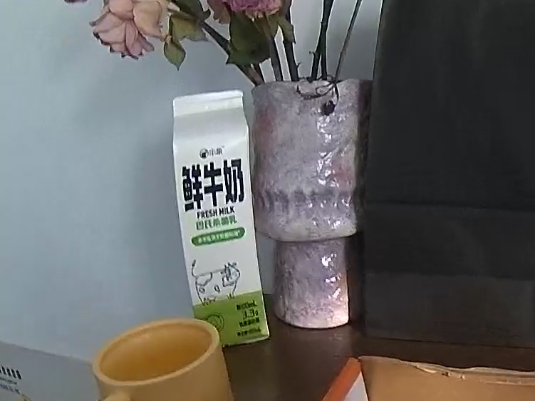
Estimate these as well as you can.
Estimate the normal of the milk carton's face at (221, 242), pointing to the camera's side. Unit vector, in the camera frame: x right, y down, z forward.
(0.18, 0.14, -0.97)
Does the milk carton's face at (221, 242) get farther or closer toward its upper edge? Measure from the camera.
closer
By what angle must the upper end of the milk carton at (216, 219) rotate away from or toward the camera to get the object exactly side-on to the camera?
turn it 10° away from the camera
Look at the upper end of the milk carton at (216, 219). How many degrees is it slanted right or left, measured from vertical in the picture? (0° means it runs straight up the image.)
6° left
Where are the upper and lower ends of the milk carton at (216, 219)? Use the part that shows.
(210, 91) and (235, 345)
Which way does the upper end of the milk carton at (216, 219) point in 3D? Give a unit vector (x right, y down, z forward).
(-0.09, -0.99, -0.14)
